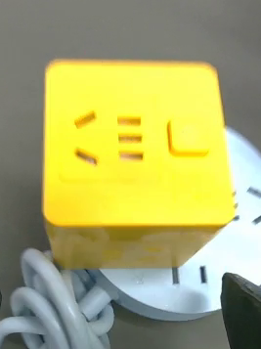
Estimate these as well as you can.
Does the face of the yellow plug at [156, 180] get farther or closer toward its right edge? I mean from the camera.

Farther

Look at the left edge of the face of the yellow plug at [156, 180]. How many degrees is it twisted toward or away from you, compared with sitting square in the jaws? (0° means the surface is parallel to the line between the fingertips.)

Toward by 5°

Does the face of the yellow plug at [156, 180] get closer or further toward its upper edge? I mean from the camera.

Further

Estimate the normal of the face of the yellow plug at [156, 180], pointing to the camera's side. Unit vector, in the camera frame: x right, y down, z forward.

[0.12, -0.38, -0.92]

